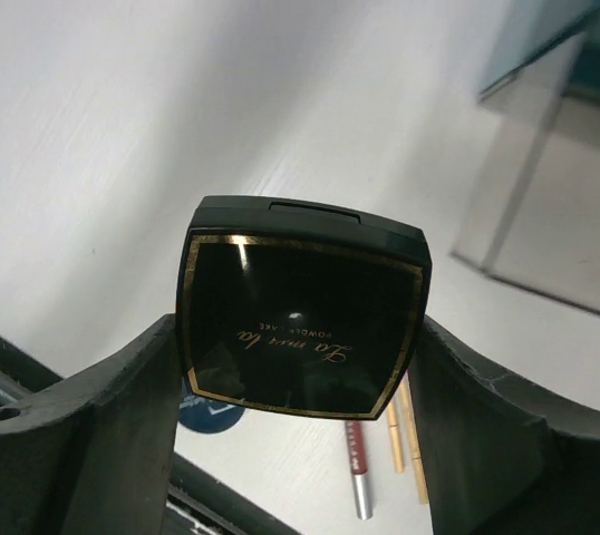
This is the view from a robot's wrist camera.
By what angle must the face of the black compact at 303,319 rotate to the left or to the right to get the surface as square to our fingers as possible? Turn it to the right by 2 degrees
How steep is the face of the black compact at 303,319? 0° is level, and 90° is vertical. 21 degrees
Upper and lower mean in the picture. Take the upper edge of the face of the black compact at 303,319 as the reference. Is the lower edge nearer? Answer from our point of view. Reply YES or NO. NO
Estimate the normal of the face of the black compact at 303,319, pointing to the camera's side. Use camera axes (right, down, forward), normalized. x=-0.03, y=0.49, z=-0.87
